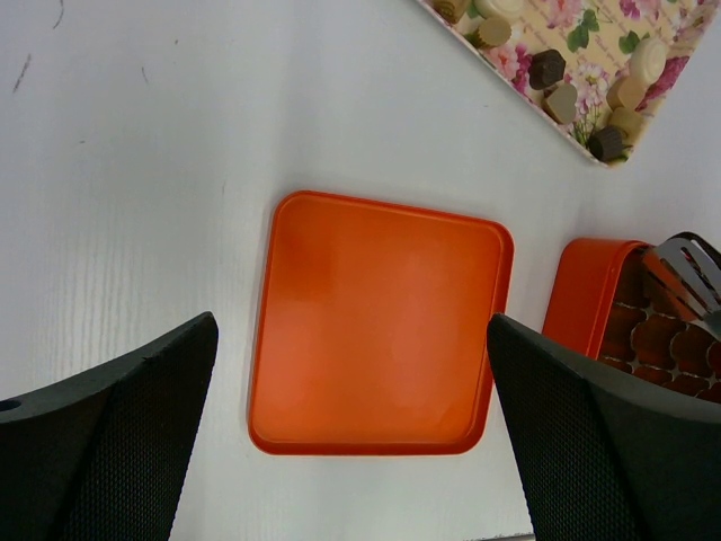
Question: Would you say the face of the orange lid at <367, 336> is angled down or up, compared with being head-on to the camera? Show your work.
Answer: Normal (right, down, forward): [0.27, 0.11, -0.96]
Result: down

